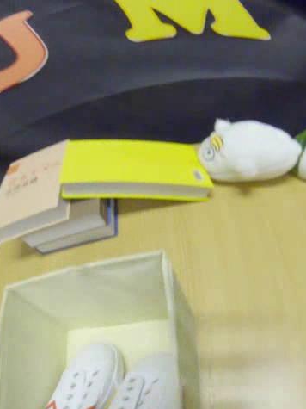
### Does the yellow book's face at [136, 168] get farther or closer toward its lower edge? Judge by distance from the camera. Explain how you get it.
Normal (right, down, forward): [0.10, -0.77, -0.63]
Result: closer

